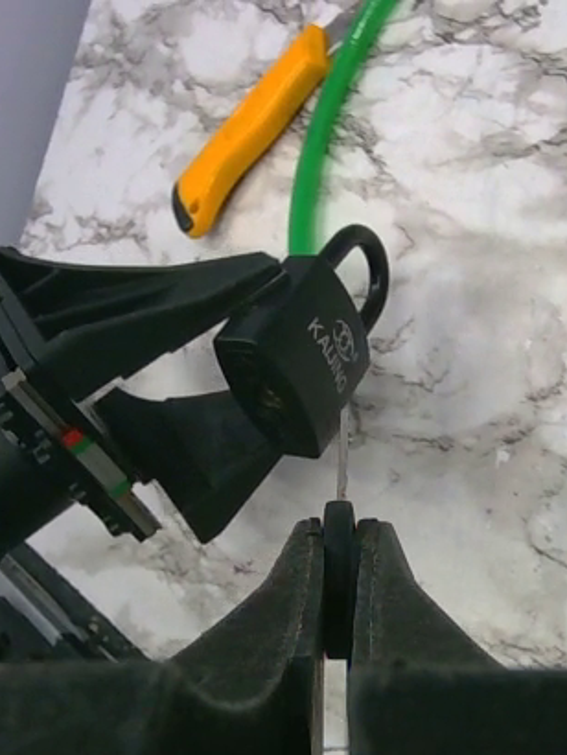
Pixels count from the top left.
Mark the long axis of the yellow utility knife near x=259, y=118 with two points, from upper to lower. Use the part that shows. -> x=351, y=6 and x=173, y=222
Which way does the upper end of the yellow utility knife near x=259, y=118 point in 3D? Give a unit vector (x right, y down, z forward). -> [0.65, -0.67, -0.36]
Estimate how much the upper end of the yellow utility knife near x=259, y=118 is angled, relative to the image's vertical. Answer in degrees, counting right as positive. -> 40
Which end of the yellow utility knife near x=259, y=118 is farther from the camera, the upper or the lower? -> Lower
